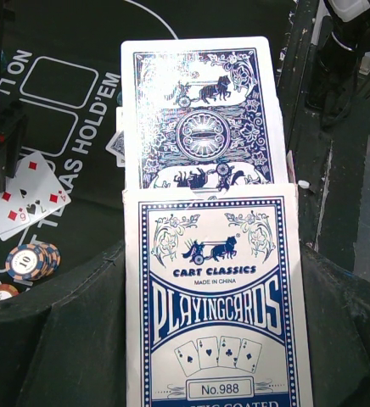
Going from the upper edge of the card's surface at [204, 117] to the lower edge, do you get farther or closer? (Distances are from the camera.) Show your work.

Normal (right, down, forward): x=-0.05, y=-0.23, z=-0.97
Result: Closer.

